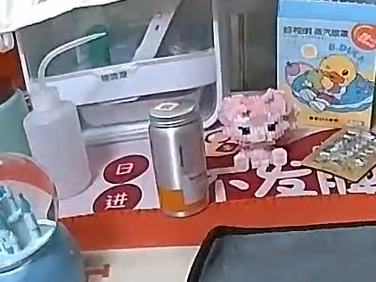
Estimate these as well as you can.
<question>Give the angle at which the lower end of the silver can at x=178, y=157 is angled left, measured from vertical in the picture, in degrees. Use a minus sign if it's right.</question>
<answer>-6</answer>
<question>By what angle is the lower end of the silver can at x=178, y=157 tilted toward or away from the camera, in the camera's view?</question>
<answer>away by 23 degrees</answer>
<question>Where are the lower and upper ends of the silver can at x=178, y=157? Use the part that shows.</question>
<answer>x=185, y=216 and x=172, y=100</answer>
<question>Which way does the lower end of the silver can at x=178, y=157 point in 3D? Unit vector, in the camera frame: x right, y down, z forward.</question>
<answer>x=0.11, y=0.93, z=0.36</answer>
